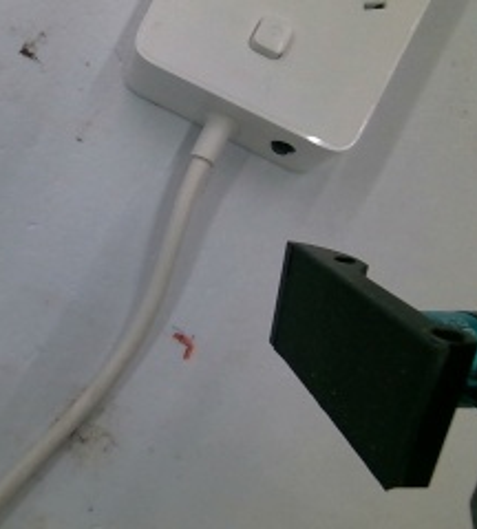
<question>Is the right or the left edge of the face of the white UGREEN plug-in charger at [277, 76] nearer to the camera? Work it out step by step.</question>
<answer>Normal (right, down, forward): [0.32, -0.04, -0.95]
Result: Left</answer>
